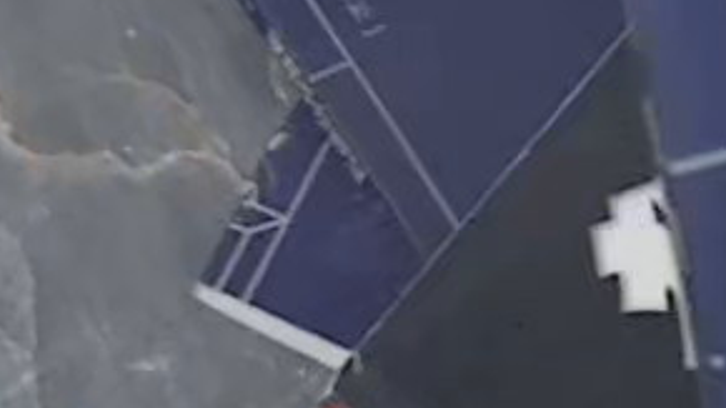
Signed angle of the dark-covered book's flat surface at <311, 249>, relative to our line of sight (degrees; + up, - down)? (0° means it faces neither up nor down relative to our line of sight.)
25
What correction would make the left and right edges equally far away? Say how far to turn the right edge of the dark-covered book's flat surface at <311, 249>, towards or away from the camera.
Turn it 2 degrees away from the camera.
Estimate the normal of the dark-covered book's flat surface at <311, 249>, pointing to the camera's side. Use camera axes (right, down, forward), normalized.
[-0.01, -0.45, -0.89]
